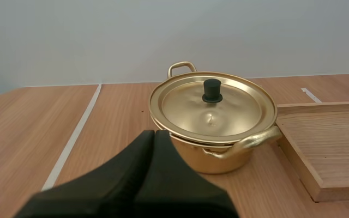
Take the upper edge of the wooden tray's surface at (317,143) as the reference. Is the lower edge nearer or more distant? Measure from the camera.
Nearer
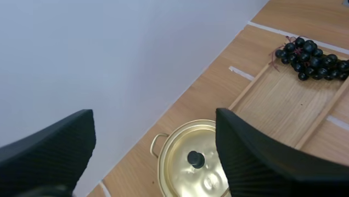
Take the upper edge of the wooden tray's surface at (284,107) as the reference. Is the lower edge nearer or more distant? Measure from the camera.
Nearer
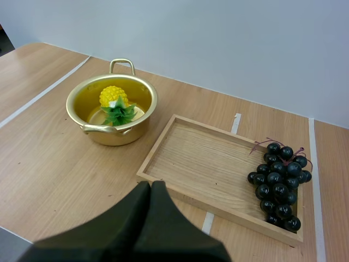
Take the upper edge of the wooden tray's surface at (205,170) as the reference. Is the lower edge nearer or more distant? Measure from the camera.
Nearer
